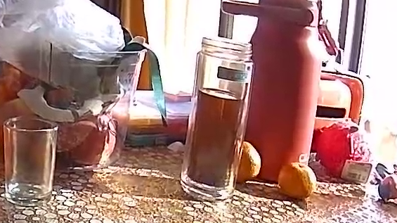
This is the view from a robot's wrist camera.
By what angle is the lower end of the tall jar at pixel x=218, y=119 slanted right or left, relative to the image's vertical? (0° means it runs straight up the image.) Left by 7°.
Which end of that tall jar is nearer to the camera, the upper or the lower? Upper.
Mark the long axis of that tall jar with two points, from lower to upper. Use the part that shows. x=206, y=200 and x=227, y=39
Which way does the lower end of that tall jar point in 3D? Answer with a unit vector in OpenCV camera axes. x=-0.14, y=0.96, z=0.23
